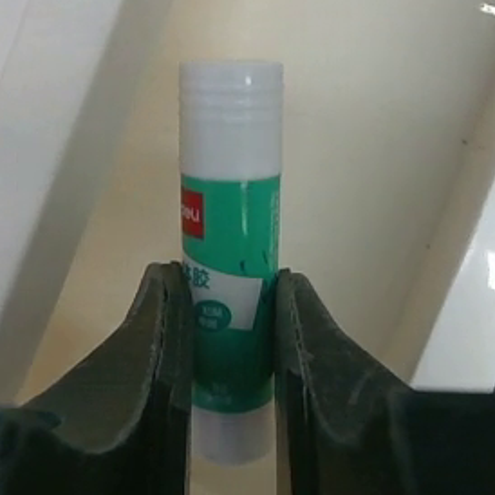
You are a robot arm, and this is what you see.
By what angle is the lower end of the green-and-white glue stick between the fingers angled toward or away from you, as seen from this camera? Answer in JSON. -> {"direction": "away", "degrees": 17}
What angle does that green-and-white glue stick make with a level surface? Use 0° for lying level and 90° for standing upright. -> 13 degrees
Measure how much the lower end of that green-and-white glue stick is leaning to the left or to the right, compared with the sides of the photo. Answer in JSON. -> {"direction": "right", "degrees": 1}
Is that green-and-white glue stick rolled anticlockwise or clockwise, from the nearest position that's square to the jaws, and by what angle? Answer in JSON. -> {"direction": "anticlockwise", "degrees": 1}
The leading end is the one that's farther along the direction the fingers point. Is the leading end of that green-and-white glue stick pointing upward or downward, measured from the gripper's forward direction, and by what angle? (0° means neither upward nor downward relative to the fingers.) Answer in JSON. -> {"direction": "up", "degrees": 50}
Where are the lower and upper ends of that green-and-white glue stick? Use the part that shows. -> (232, 463) and (226, 62)
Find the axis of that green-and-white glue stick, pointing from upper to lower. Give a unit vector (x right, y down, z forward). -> [0.01, 0.97, 0.25]
